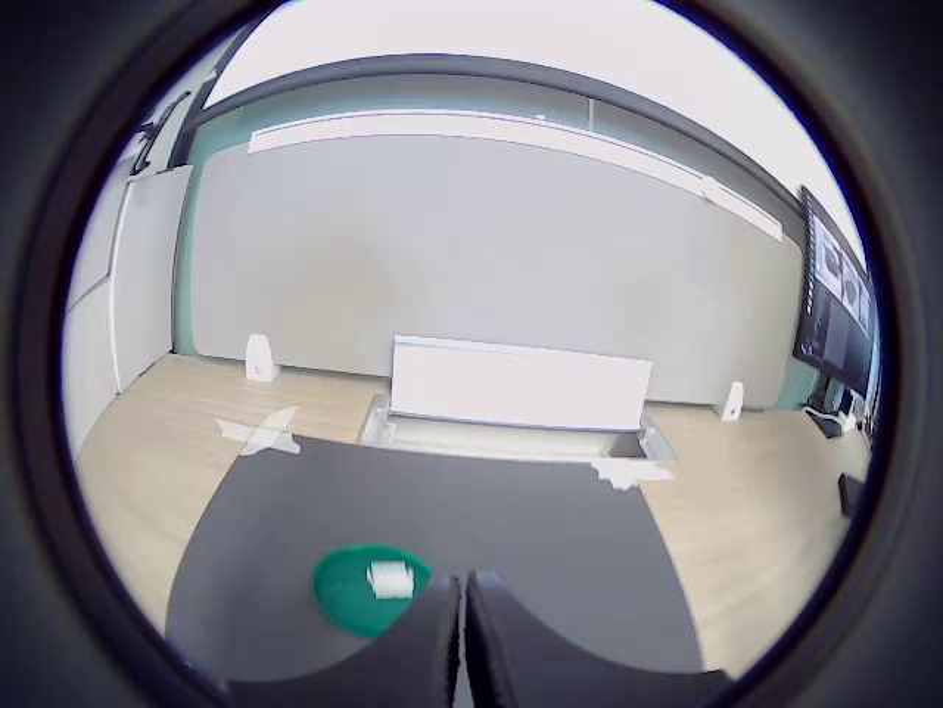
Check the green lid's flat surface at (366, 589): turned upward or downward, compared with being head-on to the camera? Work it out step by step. Normal (right, down, forward): [0.10, -0.92, -0.38]
Result: upward
